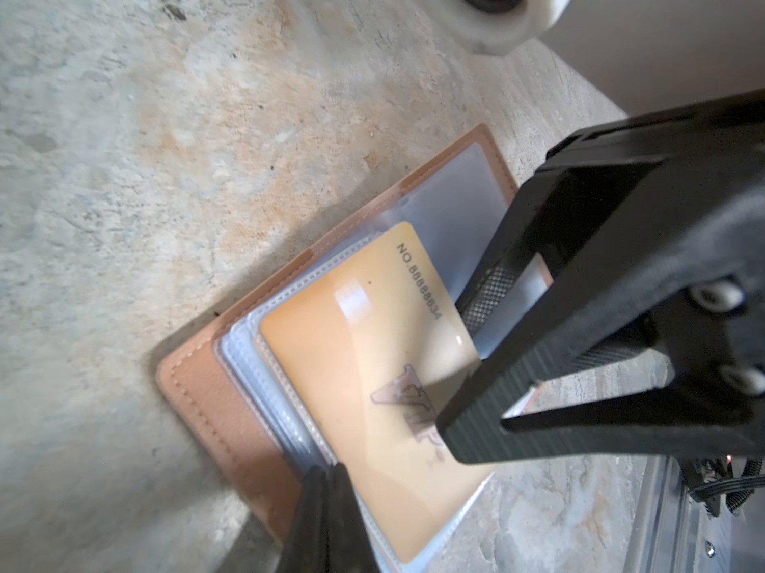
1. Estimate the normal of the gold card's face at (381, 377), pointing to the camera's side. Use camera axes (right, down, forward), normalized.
x=0.46, y=-0.01, z=-0.89
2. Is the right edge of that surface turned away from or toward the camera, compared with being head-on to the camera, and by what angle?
27 degrees away
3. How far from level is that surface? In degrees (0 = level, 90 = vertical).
19 degrees
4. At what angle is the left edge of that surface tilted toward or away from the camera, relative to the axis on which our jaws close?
17 degrees toward
